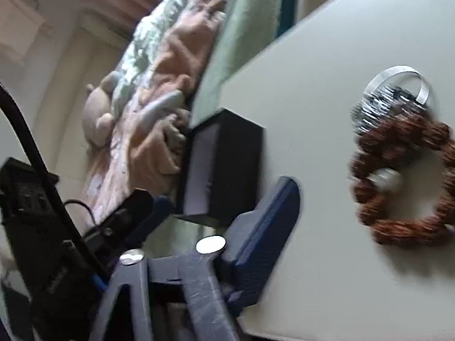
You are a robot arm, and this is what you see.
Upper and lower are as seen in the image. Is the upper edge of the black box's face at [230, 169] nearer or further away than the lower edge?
further away

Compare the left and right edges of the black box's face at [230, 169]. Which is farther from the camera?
right

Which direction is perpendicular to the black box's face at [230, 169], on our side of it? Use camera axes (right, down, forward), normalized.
(0.50, -0.16, -0.85)

